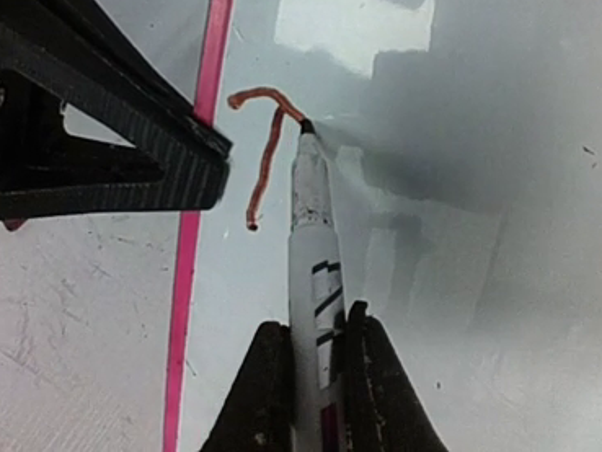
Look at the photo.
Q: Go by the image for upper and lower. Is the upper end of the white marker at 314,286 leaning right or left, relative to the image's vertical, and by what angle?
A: 2° left.
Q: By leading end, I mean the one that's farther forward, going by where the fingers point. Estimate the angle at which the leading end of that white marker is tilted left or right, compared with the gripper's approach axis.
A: 1° left.
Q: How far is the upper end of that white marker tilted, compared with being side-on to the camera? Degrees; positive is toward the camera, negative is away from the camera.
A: -42
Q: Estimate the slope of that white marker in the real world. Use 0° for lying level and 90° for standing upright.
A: 24°.
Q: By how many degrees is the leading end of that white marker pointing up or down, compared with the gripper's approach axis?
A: 3° up.
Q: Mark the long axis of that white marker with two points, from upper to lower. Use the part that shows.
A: 309,121 and 320,451
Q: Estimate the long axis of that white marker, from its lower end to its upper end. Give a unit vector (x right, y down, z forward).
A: (-0.01, -0.72, 0.70)
